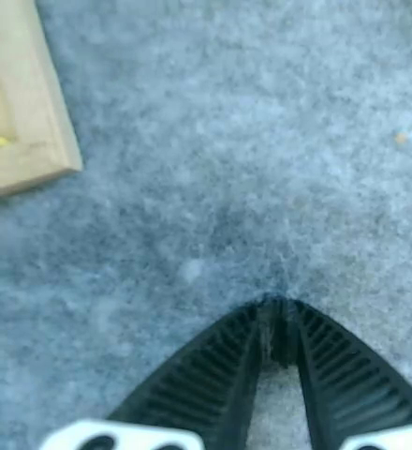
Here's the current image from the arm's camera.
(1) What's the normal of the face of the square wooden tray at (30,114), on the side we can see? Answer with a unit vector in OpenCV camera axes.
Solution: [-0.06, 0.02, -1.00]
